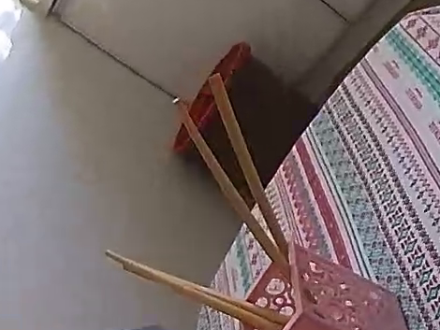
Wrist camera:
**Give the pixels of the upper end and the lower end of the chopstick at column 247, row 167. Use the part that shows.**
column 213, row 73 and column 289, row 259

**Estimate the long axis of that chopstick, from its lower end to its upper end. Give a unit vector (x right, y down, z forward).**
(-0.43, -0.90, -0.10)

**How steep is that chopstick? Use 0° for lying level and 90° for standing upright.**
53°

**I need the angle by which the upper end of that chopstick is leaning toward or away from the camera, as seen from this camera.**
7° toward the camera

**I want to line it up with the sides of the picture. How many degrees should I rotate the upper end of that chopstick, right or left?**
Turn it 22° right

